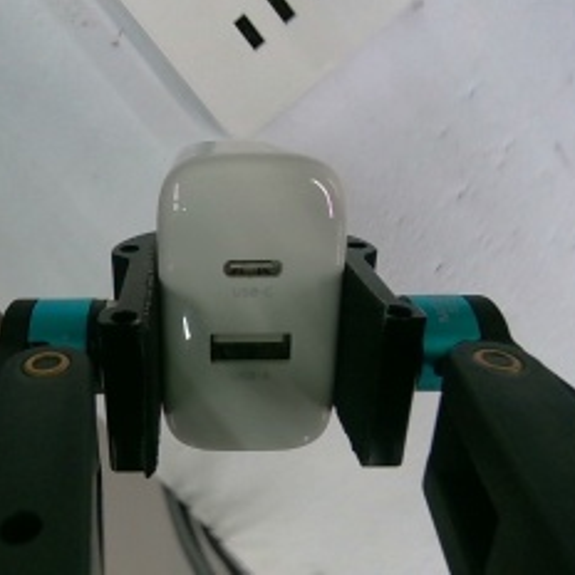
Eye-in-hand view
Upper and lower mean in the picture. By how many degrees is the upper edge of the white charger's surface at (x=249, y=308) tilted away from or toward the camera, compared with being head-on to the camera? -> toward the camera by 16°
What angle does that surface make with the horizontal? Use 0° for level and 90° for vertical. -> 2°
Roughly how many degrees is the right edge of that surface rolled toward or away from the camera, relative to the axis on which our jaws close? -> toward the camera by 1°
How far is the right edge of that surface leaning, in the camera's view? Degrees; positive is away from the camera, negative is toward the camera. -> 6
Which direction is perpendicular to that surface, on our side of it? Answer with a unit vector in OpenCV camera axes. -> x=0.16, y=0.23, z=-0.96
